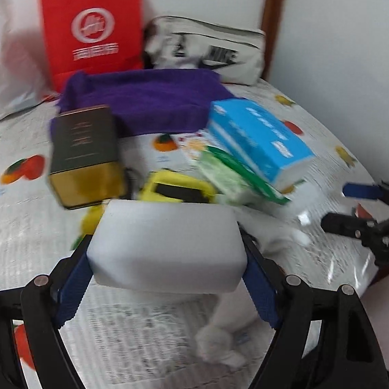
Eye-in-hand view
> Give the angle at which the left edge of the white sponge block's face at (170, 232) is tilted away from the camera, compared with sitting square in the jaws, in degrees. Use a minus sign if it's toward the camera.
-1
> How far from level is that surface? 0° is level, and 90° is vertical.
14°
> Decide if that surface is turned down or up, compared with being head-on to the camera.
up
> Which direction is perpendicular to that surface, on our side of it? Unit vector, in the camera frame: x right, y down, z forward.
[0.11, -0.79, -0.61]
